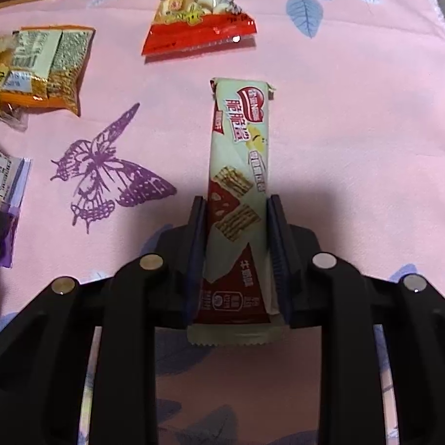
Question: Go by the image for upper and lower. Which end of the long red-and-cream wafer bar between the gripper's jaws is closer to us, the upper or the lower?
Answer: Lower

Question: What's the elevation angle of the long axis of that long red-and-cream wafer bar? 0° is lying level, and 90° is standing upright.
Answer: 3°

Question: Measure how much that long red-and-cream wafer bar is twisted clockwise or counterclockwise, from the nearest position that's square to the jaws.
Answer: CW by 2°

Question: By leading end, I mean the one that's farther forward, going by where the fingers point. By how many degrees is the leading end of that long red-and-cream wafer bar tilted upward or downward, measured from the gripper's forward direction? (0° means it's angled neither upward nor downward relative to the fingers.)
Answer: Up by 52°

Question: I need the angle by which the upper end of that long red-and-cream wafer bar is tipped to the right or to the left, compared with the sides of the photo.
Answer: Right by 2°

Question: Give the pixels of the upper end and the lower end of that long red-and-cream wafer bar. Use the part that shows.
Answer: (241, 78) and (234, 346)

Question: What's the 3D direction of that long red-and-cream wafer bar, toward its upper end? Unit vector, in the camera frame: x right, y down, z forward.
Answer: x=0.04, y=-0.99, z=0.10

